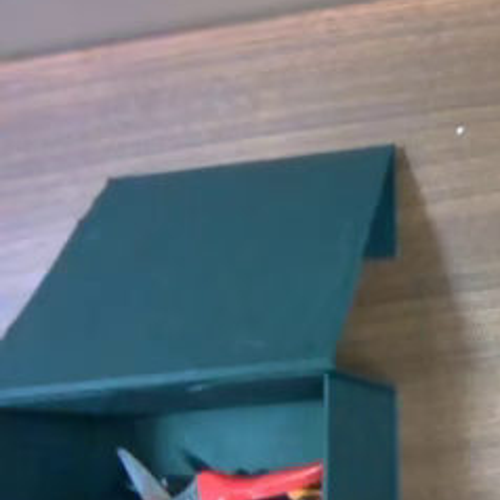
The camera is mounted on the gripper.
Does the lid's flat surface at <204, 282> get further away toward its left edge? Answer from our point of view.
Yes
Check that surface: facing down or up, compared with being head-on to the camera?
Up
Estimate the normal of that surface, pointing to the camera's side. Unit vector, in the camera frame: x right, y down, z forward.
x=-0.47, y=-0.67, z=-0.57
